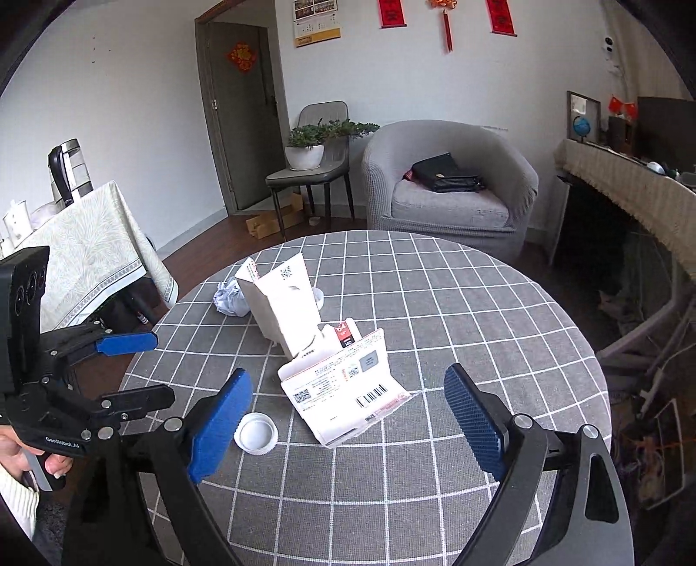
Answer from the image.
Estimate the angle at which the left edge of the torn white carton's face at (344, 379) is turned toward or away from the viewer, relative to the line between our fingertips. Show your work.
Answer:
Normal (right, down, forward): x=0.48, y=0.35, z=-0.80
Line between the fingertips: x=1.00, y=0.00, z=0.01
Result: toward by 29°
